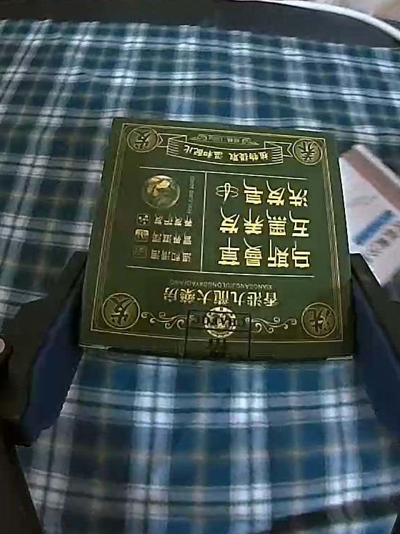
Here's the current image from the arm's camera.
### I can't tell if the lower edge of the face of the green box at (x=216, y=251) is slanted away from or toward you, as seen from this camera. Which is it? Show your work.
Normal (right, down, forward): (0.05, -0.29, -0.96)
Result: Toward me.

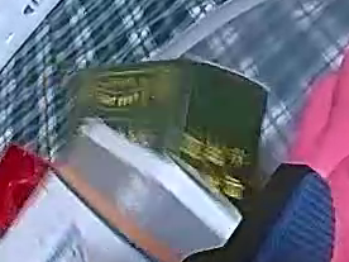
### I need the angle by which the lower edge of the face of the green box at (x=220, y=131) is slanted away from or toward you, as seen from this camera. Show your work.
Normal (right, down, forward): (0.47, 0.02, -0.88)
Result: Away from me by 1°.

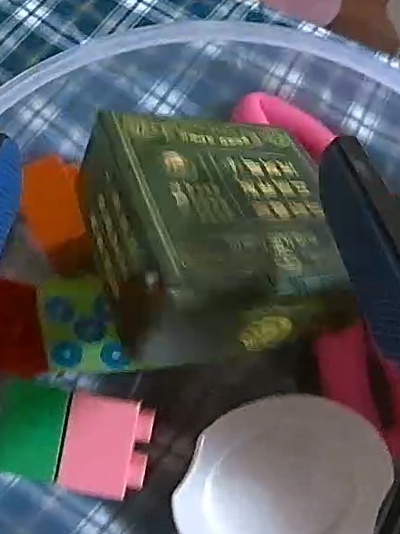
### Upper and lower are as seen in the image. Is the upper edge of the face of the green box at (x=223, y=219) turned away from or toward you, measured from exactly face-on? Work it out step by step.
Normal (right, down, forward): (0.34, -0.53, -0.77)
Result: Away from me.

